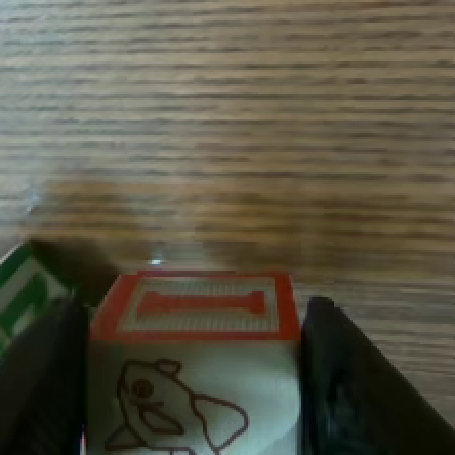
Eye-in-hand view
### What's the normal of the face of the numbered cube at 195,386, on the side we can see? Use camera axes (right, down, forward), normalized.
[0.04, 0.17, -0.98]

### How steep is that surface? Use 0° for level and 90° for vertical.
20 deg

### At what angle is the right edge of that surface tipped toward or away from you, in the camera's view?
0 deg

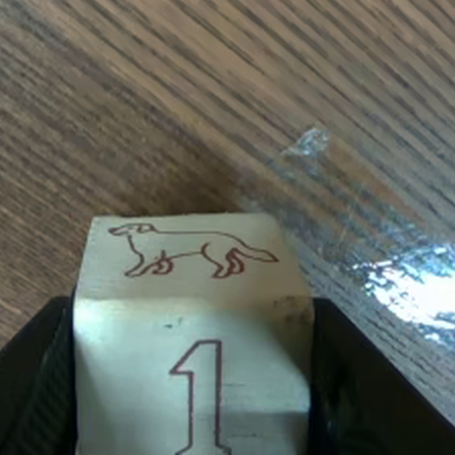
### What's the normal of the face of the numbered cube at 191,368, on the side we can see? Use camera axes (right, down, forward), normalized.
[0.12, 0.32, -0.94]

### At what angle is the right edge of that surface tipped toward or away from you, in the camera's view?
5 deg away

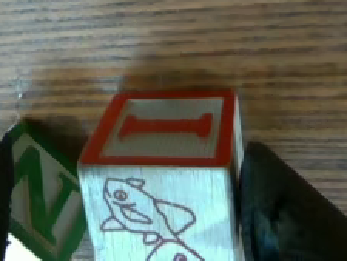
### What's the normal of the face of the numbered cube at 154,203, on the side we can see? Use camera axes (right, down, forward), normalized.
[-0.12, 0.53, -0.84]

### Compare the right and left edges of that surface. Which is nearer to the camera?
Right

